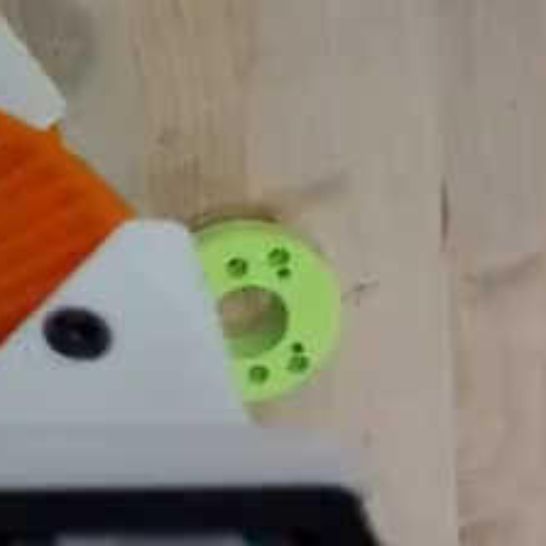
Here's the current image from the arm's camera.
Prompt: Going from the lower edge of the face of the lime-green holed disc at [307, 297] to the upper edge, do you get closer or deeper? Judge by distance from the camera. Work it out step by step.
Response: Normal (right, down, forward): [0.38, 0.41, -0.83]
Result: Closer.

